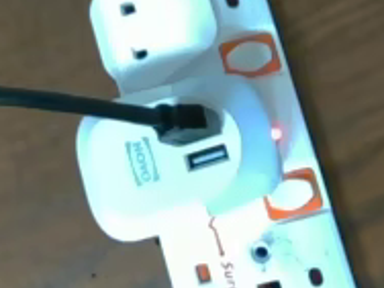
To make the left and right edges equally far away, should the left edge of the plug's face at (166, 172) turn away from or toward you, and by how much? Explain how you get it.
Normal (right, down, forward): x=-0.12, y=0.01, z=-0.99
Result: turn it toward me by 9 degrees
